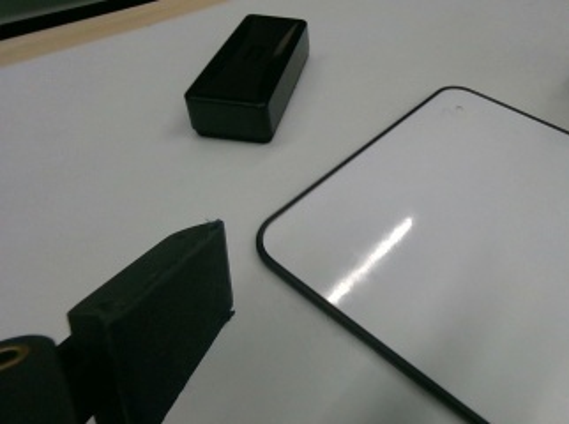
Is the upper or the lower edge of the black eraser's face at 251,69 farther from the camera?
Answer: The upper edge.
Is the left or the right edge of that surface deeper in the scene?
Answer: The left edge.
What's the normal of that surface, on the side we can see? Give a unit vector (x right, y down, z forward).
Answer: [-0.10, -0.65, -0.75]
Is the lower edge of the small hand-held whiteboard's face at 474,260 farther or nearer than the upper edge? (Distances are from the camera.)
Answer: Nearer.
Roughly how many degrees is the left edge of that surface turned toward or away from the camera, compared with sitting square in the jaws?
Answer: 4 degrees toward the camera.
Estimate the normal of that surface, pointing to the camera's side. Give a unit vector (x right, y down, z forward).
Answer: [-0.09, -0.67, -0.74]
